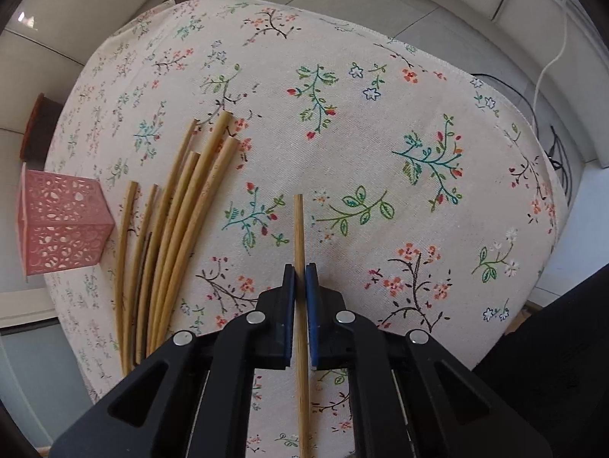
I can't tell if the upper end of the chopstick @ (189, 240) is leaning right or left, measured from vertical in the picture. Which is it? Right.
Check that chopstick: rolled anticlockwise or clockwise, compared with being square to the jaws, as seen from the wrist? Clockwise.
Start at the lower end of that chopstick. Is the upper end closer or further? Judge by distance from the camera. Closer.
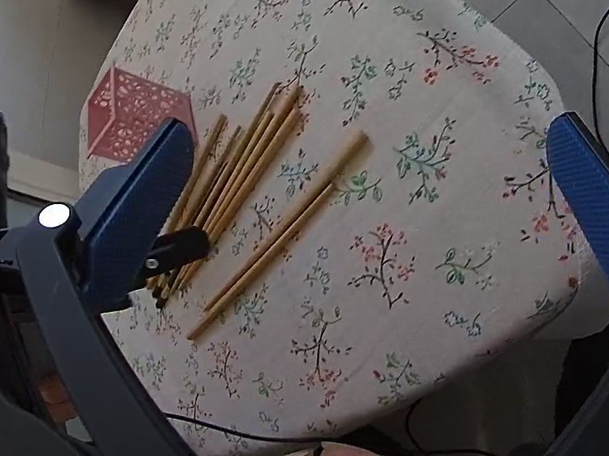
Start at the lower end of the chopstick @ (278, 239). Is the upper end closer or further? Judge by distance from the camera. Closer.
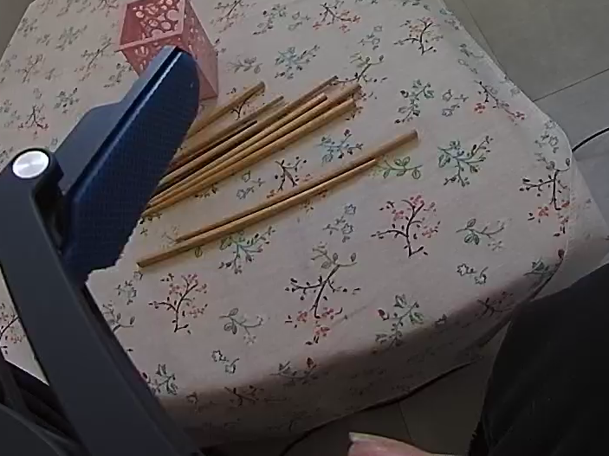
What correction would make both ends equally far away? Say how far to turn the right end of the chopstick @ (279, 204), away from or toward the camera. Turn it away from the camera by 4°.
